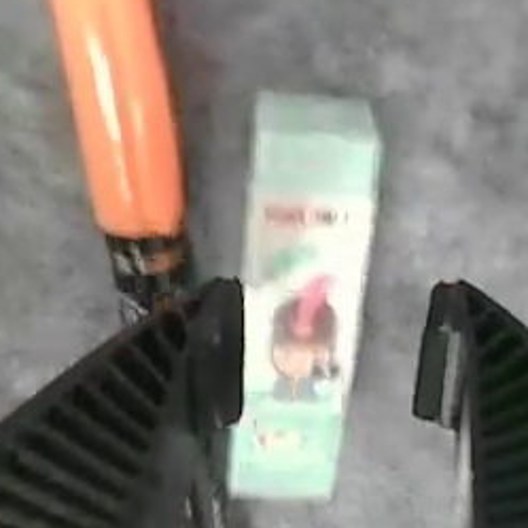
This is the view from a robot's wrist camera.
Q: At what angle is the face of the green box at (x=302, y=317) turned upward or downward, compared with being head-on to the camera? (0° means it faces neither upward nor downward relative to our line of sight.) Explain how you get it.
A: Normal (right, down, forward): (-0.07, 0.49, -0.87)
Result: down by 33°
